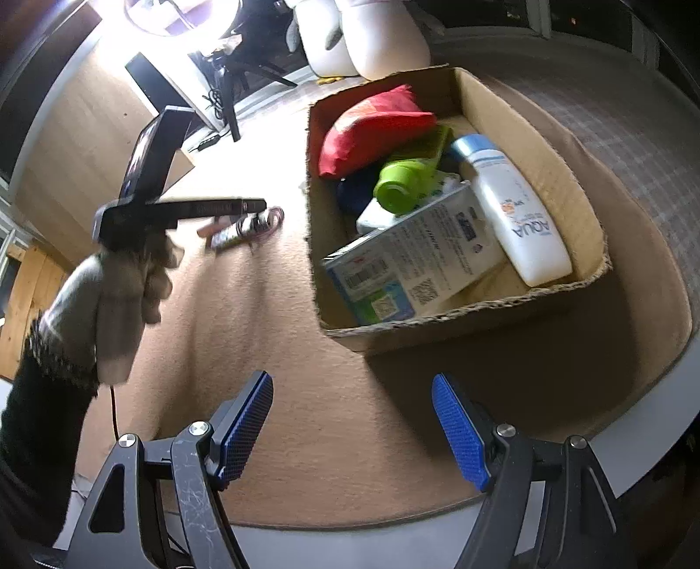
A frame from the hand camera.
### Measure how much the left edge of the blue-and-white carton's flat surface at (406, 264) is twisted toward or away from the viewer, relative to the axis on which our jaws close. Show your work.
Normal (right, down, forward): x=0.05, y=0.12, z=-0.99
Line between the fingertips: x=1.00, y=0.00, z=0.00
Result: toward by 3 degrees

